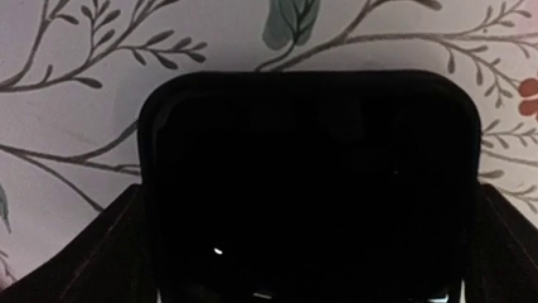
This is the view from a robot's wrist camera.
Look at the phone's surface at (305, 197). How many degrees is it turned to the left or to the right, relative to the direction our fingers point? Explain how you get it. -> Normal (right, down, forward): (-0.06, 0.34, -0.94)
Fingers: (0.08, -0.72, 0.69)
Result: 2° right
